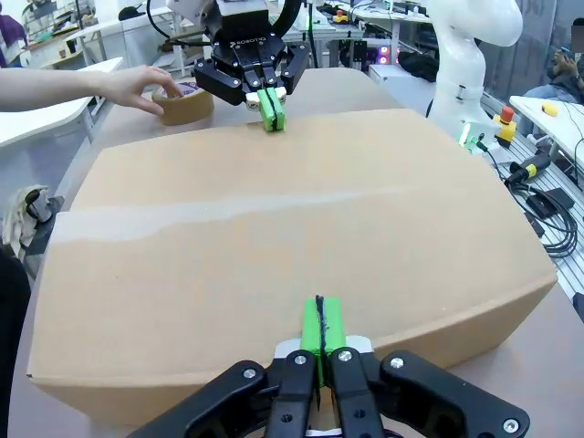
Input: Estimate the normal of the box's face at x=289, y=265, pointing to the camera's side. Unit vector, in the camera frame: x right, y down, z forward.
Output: (-0.01, -0.69, -0.72)
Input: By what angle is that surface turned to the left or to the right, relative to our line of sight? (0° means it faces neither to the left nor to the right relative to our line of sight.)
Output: To the left by 1°.
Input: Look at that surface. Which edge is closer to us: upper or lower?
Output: The lower edge.
